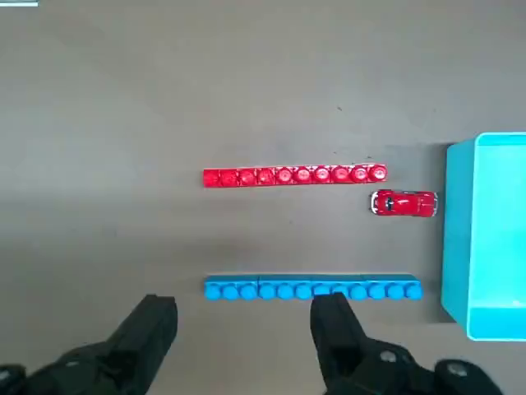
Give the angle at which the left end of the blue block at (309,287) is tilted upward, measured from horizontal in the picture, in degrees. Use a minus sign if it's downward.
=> -1
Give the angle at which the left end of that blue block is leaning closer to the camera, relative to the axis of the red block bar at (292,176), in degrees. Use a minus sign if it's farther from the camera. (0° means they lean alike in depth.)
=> 4
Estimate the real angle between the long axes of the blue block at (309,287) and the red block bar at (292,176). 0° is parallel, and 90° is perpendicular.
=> 4°
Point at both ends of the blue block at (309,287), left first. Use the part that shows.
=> (204,288) and (421,284)
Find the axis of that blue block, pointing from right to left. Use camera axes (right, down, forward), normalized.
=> x=-1.00, y=0.02, z=0.02
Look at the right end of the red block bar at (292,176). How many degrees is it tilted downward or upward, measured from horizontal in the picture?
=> 2° up
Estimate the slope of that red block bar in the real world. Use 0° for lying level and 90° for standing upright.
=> 2°
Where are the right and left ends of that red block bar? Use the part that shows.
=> (386,173) and (203,179)
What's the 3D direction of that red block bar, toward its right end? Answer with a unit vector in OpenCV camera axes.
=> x=1.00, y=-0.03, z=-0.08
